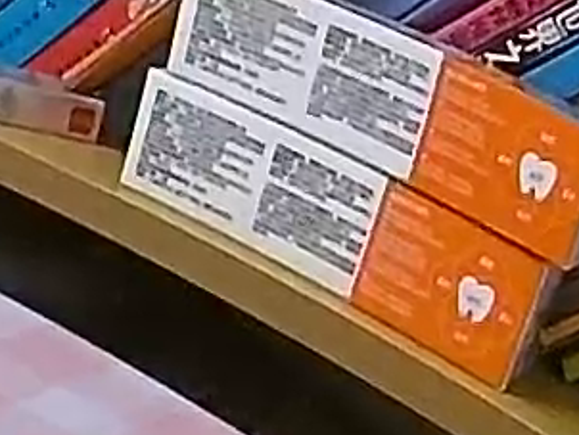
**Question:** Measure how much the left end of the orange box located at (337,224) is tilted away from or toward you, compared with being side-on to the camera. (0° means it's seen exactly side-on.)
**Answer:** 15° away.

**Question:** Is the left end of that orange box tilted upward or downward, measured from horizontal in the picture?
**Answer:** Up.

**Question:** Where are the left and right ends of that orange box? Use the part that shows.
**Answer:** (134,116) and (531,344)

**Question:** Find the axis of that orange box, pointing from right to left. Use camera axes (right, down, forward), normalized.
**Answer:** [-0.86, -0.42, 0.28]

